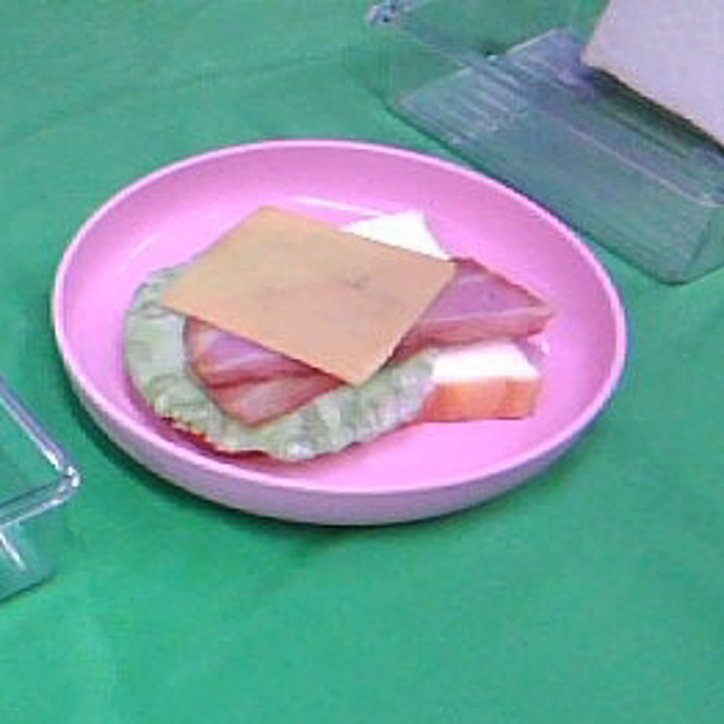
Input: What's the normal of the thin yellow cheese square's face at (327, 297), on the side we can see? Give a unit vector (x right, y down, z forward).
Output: [0.15, -0.73, -0.67]
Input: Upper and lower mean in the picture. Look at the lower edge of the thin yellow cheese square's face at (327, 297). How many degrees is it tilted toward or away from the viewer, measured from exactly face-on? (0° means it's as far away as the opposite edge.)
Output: toward the viewer by 50°
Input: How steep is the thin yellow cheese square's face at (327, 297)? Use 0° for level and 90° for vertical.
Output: 3°
